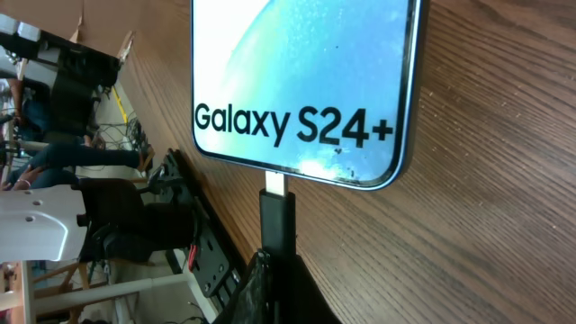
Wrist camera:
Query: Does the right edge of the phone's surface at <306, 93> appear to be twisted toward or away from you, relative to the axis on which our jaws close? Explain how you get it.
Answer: Normal (right, down, forward): x=-0.58, y=0.08, z=-0.81
Line between the fingertips: x=1.00, y=0.01, z=0.00
Result: Toward me.
